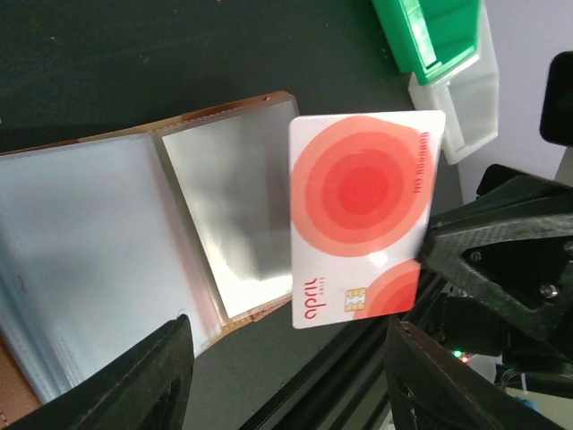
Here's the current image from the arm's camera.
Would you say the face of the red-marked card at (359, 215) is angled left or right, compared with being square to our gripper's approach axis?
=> right
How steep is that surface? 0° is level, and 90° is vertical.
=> 45°
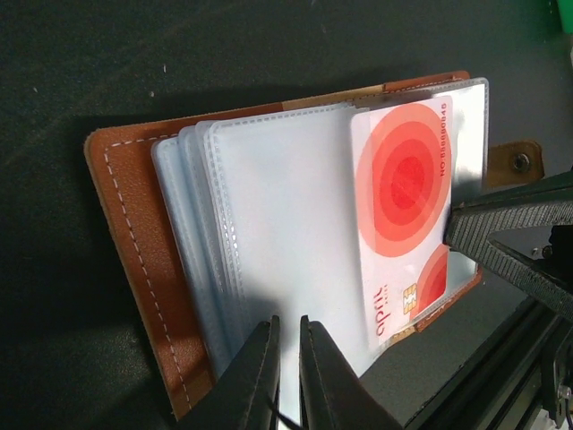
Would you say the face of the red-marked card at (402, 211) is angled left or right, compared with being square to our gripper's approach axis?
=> right
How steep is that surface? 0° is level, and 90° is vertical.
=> 11°
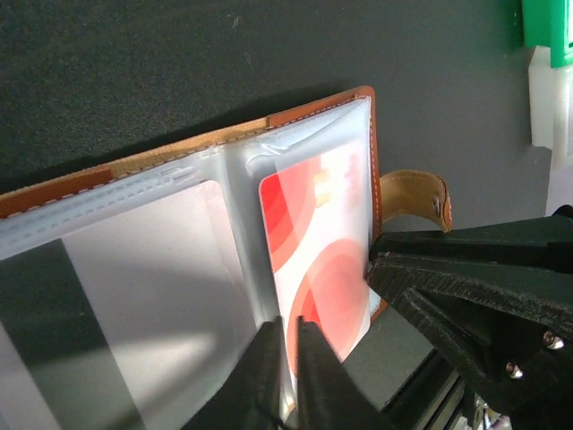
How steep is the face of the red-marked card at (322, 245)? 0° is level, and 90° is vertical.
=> 3°
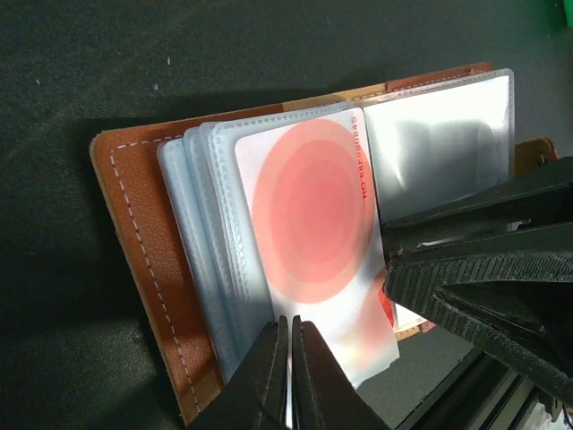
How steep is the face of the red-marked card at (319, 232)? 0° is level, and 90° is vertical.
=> 3°
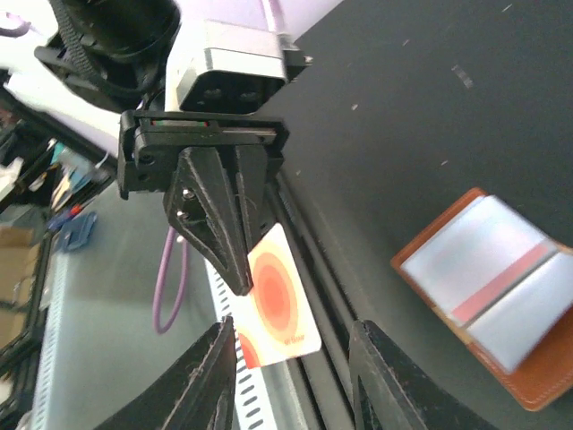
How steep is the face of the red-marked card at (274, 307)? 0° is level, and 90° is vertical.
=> 39°
